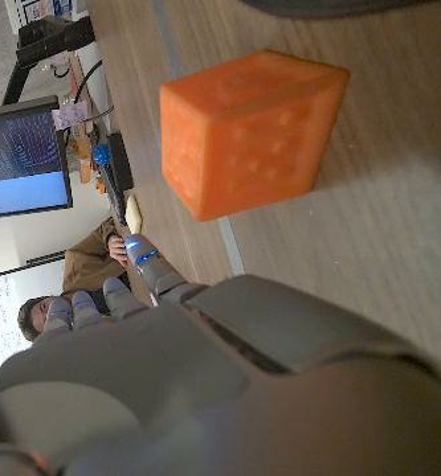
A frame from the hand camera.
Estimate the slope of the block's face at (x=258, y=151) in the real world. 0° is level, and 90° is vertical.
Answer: 89 degrees.
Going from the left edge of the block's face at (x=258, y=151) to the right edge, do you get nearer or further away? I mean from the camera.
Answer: Further away.
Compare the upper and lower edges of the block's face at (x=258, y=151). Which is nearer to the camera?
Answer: Upper.
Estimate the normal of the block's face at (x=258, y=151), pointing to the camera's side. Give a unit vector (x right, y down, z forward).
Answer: [0.46, 0.57, -0.68]
